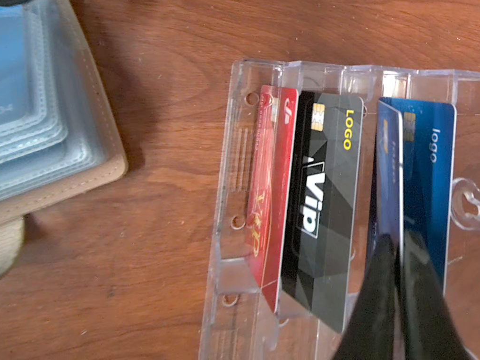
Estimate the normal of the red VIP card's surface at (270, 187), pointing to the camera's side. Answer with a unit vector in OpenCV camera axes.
[-0.95, 0.02, -0.31]

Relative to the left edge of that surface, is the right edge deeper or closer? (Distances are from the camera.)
Closer.

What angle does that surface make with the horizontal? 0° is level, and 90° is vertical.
70°.

